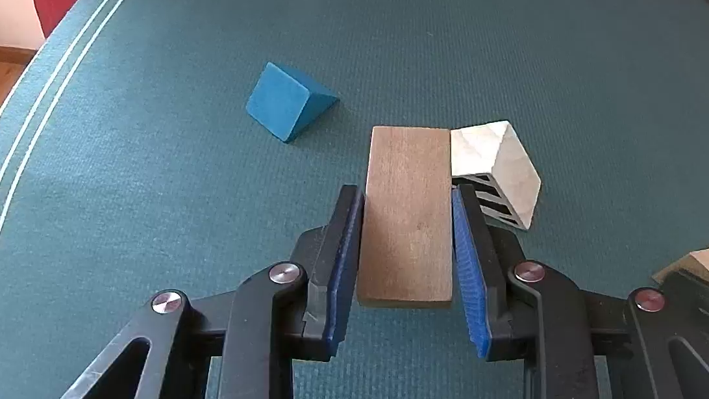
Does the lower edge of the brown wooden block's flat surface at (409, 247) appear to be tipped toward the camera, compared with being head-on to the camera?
Yes

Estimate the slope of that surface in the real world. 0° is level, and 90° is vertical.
15 degrees

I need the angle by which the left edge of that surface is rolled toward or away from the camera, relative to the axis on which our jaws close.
1 degree away

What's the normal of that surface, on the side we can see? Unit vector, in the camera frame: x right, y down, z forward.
x=-0.13, y=-0.28, z=-0.95

